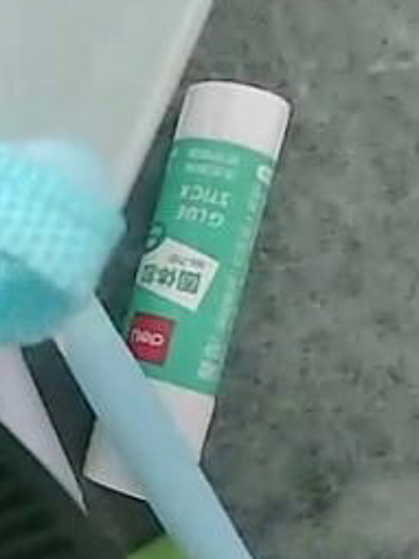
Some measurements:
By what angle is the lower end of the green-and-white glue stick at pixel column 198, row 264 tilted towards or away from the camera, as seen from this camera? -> towards the camera by 7 deg
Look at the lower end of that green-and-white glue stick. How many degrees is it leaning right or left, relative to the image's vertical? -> left by 12 deg
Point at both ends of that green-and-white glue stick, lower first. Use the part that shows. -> column 160, row 444 and column 238, row 84
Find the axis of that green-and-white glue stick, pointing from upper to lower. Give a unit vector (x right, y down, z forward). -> [-0.21, 0.97, -0.11]
